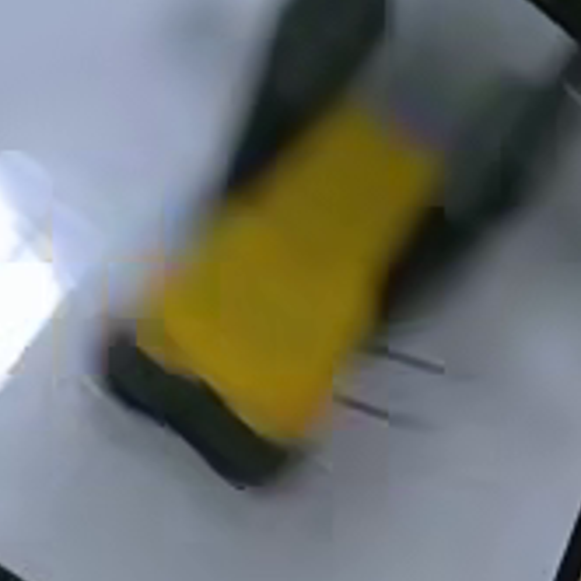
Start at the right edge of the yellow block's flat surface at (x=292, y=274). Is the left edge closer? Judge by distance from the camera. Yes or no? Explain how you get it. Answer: Normal (right, down, forward): [0.34, -0.58, -0.74]
Result: Yes.
